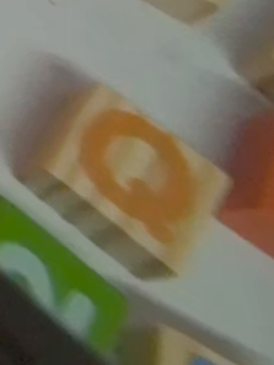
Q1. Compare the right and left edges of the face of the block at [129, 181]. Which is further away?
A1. the right edge

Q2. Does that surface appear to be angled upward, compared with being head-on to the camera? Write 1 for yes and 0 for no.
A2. 1

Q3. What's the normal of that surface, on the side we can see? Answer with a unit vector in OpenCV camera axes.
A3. (0.51, -0.26, -0.82)

